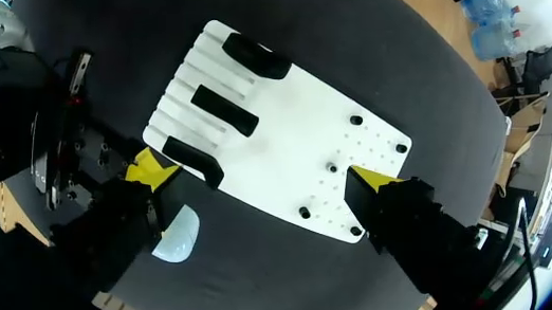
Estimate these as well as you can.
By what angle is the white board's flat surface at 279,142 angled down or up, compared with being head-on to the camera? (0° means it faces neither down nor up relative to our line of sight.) 8° down
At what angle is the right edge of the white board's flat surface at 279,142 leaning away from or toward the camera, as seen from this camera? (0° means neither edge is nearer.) 9° away from the camera
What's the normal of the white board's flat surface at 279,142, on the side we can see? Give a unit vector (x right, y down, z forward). x=0.13, y=0.19, z=-0.97
